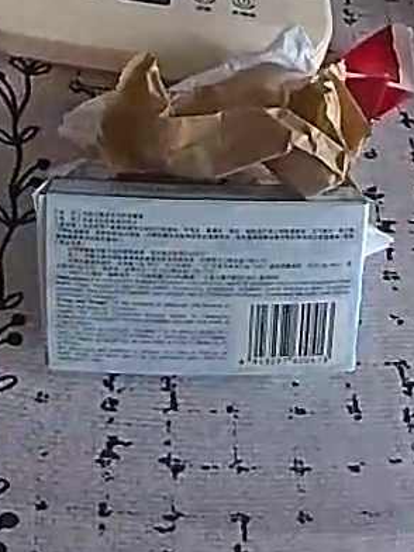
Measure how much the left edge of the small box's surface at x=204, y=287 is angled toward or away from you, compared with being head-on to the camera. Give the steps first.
Normal (right, down, forward): x=0.09, y=0.35, z=-0.93
Result: toward by 5 degrees
